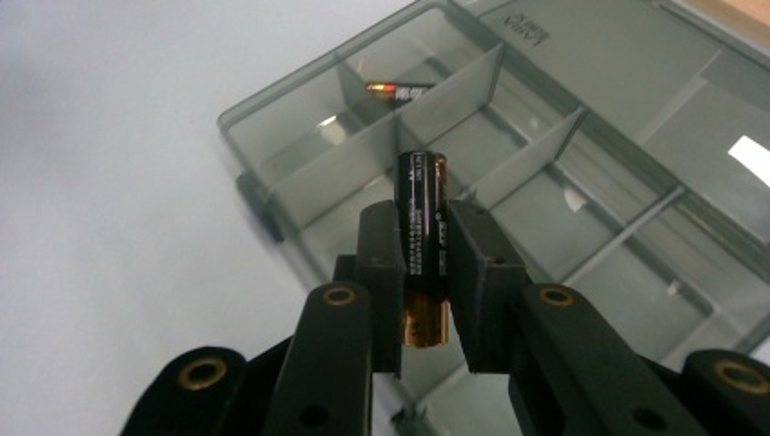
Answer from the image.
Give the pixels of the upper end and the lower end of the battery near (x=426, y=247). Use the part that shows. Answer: (x=425, y=151) and (x=426, y=346)
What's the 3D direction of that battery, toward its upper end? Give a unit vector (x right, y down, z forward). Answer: [0.01, -0.98, 0.19]
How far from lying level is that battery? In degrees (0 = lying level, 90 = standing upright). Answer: 13°.
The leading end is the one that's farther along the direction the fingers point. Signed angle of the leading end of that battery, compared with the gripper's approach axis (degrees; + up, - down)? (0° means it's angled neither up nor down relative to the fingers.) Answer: 61
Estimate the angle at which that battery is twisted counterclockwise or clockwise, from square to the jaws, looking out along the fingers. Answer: Clockwise by 1°.
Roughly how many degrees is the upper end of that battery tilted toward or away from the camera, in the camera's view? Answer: Away by 7°.
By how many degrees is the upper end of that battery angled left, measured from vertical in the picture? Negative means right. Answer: 0
